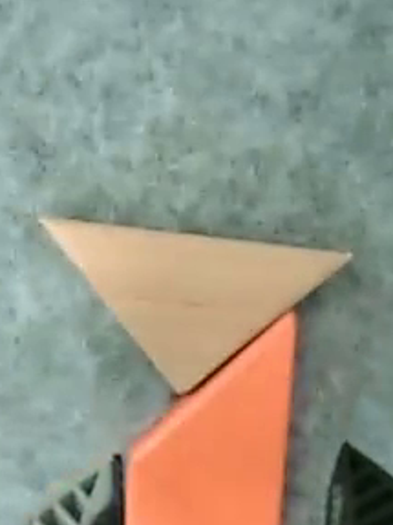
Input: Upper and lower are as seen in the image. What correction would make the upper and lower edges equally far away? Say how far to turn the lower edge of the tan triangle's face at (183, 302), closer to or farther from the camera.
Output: turn it closer to the camera by 4°
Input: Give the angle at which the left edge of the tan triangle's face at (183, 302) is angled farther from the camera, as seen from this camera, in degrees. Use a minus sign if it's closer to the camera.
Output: 0
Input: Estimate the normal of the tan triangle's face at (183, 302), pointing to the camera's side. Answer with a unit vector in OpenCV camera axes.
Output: [0.01, 0.02, -1.00]
